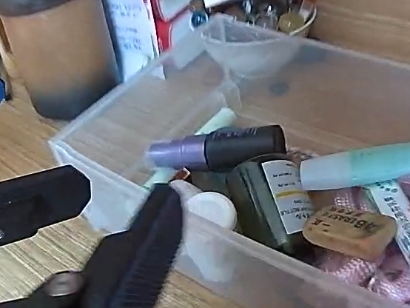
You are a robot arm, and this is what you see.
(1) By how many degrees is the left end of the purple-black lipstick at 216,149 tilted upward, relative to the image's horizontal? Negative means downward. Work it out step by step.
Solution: Ends: left 147,159; right 285,139
Result: -9
